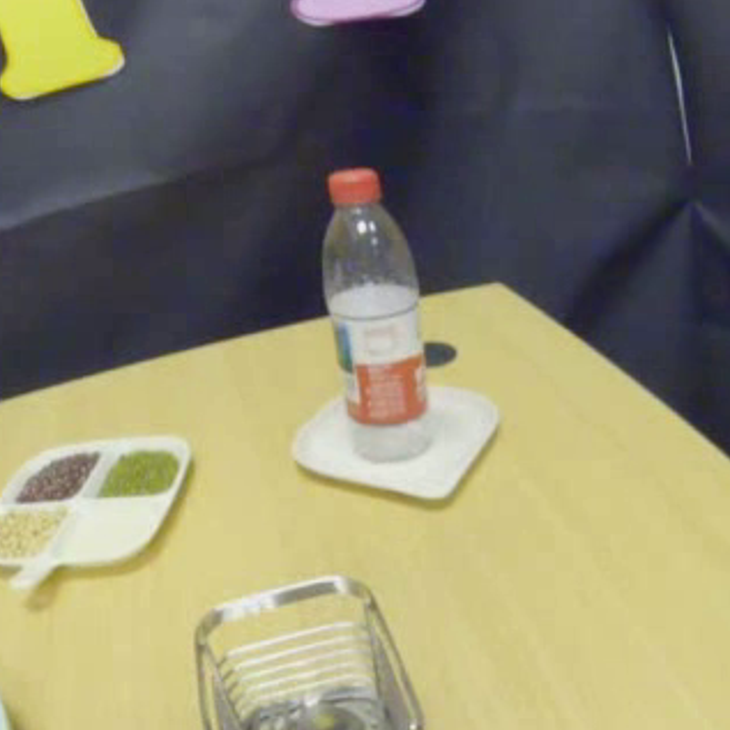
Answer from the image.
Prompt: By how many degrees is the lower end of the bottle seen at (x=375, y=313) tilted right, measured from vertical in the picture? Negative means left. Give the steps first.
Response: Ends: lower (x=394, y=460); upper (x=351, y=168)
Result: 8

